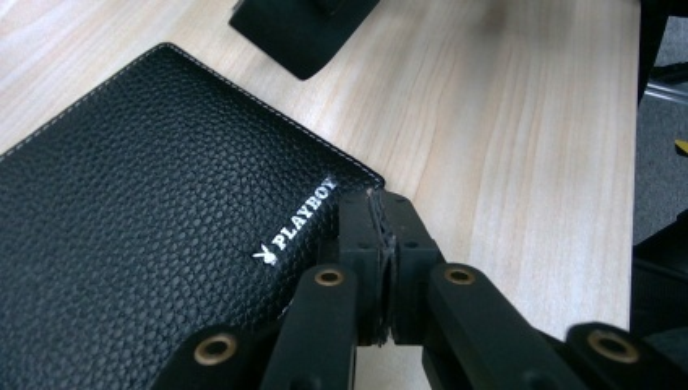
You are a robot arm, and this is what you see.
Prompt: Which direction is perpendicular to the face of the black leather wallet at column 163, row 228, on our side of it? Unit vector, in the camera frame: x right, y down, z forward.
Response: [0.05, -0.41, -0.91]

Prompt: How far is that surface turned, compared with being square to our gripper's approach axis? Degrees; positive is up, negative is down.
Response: 42

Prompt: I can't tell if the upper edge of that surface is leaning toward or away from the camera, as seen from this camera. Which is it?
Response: Away.

